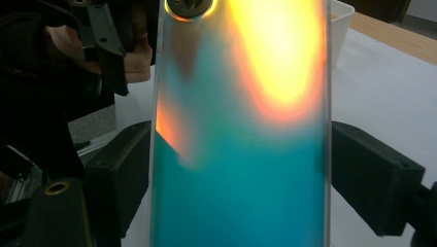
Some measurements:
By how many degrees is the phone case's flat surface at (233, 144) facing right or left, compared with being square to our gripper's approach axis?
1° left
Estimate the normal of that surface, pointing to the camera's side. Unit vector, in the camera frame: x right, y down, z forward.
x=-0.02, y=-0.03, z=-1.00
